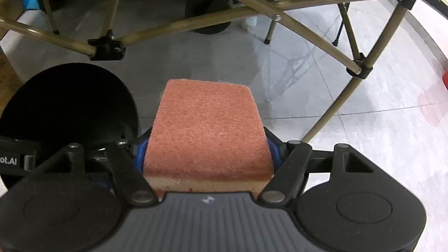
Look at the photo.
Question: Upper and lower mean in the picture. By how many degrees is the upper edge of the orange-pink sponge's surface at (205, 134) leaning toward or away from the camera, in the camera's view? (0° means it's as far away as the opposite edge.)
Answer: 46 deg away

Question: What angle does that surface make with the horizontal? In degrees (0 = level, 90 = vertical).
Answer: 20 deg

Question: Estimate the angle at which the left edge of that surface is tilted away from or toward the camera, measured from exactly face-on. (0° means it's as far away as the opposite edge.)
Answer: 7 deg toward

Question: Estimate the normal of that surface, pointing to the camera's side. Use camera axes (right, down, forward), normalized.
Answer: (0.13, -0.75, -0.65)

